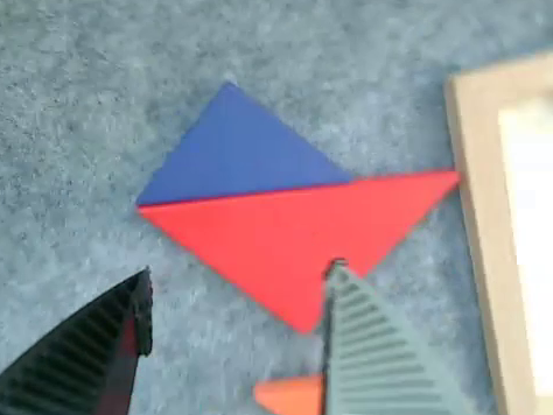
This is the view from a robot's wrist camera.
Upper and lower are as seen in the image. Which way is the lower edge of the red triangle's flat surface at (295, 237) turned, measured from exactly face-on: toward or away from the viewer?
Away from the viewer
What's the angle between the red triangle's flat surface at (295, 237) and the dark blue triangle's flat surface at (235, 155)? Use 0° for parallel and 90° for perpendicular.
4°
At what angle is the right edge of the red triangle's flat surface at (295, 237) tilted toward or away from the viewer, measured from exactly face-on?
5° away from the viewer
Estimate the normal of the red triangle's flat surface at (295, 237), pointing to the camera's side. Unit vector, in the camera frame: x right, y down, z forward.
x=0.06, y=0.32, z=-0.95
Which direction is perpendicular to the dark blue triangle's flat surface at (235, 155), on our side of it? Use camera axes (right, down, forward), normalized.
x=0.04, y=0.25, z=-0.97
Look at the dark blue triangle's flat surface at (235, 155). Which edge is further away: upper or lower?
The lower edge
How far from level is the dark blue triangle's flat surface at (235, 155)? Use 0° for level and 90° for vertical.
1°
